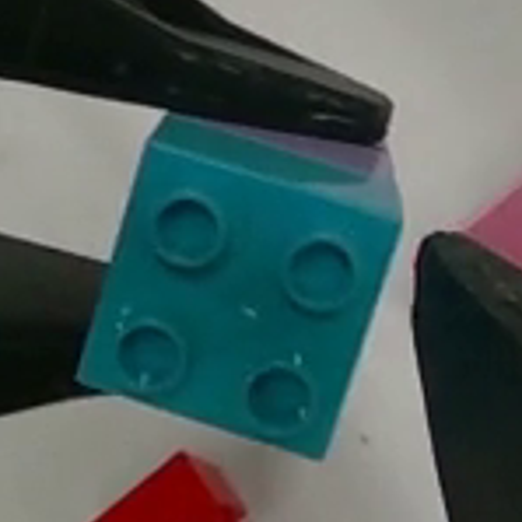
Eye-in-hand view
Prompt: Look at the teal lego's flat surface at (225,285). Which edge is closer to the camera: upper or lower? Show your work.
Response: Normal (right, down, forward): [-0.09, 0.25, -0.96]
Result: the upper edge

